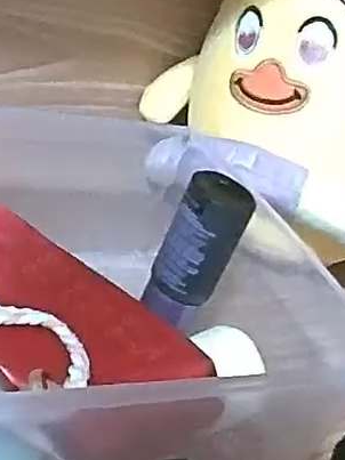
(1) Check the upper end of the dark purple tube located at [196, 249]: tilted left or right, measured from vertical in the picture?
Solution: Right
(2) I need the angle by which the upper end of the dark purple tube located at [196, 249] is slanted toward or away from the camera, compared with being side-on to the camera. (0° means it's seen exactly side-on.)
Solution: Toward by 26 degrees
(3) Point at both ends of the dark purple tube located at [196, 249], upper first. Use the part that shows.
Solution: [229, 178] and [160, 318]
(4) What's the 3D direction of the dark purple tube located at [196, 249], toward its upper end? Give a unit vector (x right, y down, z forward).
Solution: [0.39, -0.81, -0.43]
